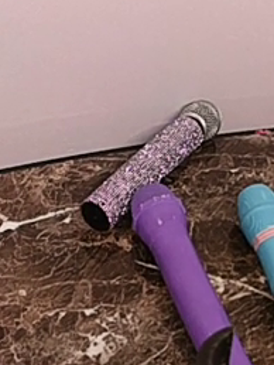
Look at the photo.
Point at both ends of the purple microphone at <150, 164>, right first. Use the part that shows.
<216, 108> and <86, 221>
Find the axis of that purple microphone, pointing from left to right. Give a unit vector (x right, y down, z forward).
x=0.55, y=-0.49, z=0.68
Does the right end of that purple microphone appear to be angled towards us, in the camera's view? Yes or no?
No.
